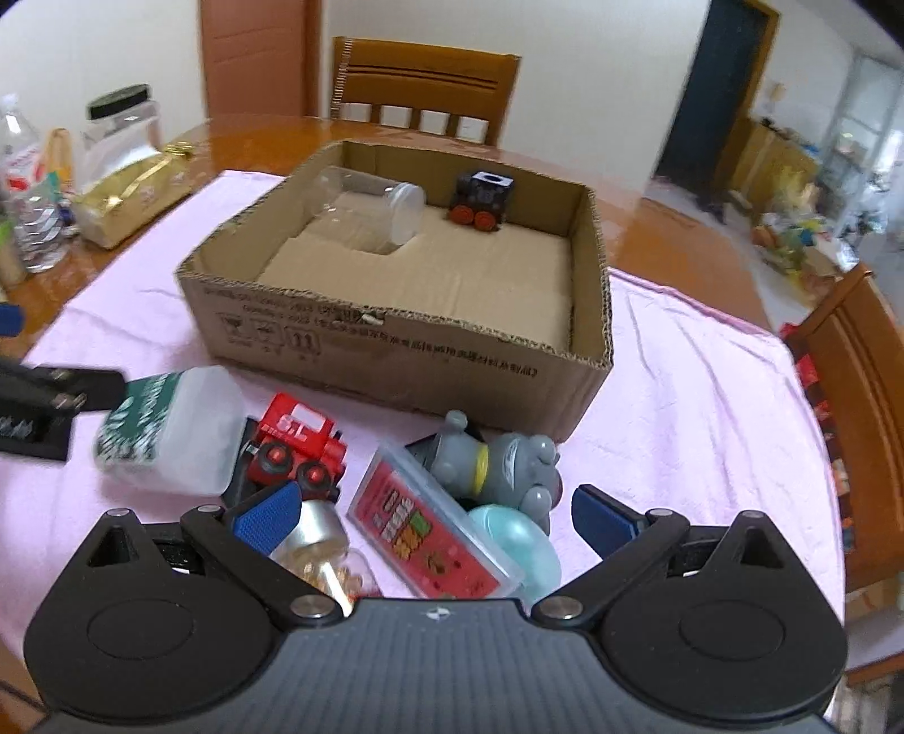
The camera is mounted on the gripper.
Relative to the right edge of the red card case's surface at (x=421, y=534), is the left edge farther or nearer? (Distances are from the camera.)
farther
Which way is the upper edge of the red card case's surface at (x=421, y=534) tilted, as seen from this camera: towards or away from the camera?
towards
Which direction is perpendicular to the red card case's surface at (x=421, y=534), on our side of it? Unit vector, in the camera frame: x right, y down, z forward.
x=-0.58, y=0.12, z=-0.81
